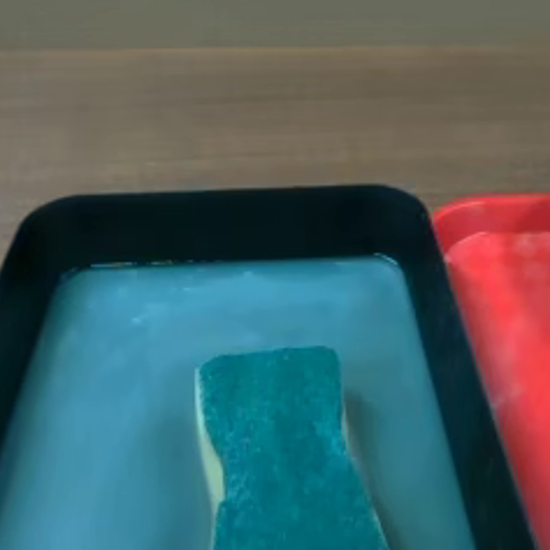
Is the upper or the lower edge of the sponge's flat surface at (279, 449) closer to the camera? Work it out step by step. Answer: Normal (right, down, forward): [-0.02, -0.75, -0.66]
Result: the lower edge
